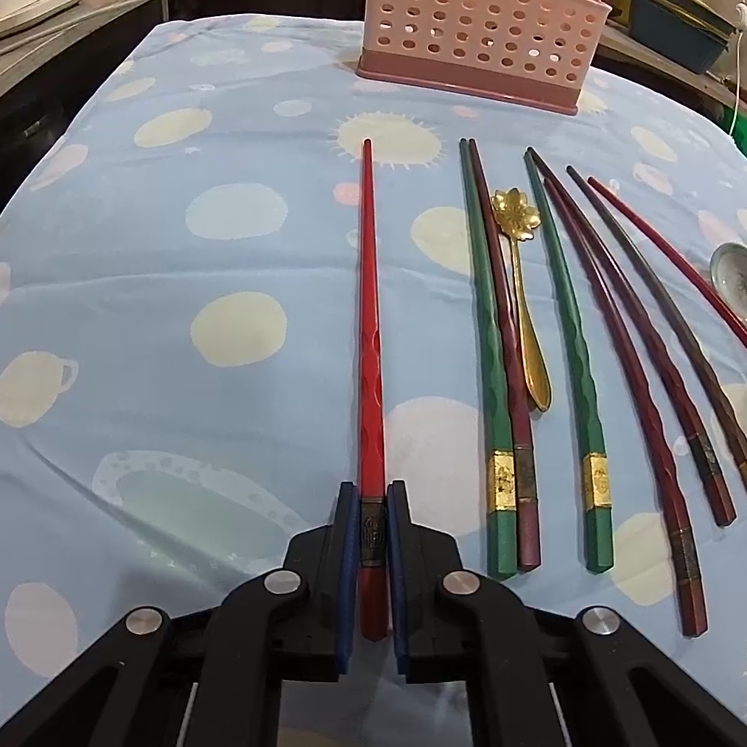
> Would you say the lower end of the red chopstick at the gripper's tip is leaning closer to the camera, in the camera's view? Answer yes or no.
yes
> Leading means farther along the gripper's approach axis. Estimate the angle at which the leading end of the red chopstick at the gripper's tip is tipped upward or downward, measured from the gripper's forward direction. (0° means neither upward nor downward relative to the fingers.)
41° up
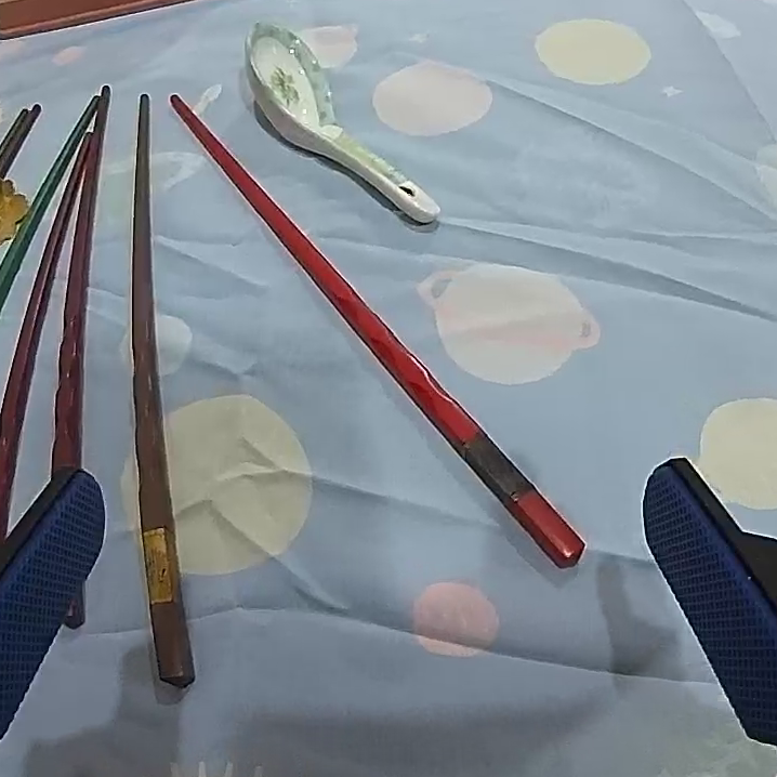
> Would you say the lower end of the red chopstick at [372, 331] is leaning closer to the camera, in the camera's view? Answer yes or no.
yes
